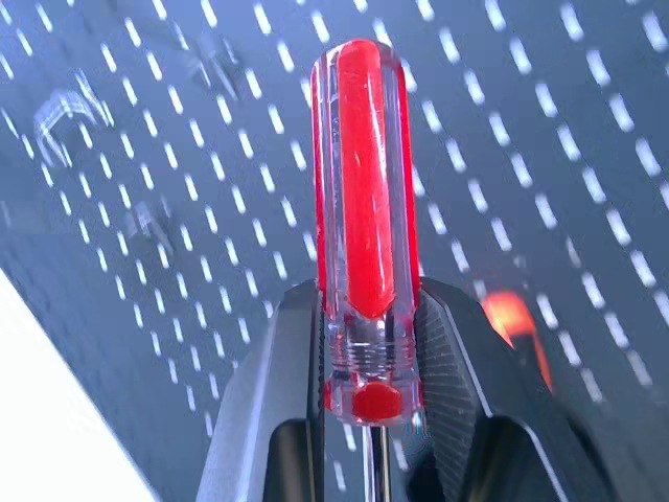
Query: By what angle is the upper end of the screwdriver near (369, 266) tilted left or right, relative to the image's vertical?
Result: 2 degrees left
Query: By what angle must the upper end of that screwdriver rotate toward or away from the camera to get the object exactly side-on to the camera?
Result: turn it 1 degree toward the camera
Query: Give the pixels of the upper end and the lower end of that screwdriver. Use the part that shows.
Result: (359, 39) and (378, 501)
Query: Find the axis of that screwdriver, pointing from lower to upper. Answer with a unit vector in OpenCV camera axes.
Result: x=-0.04, y=-1.00, z=0.05
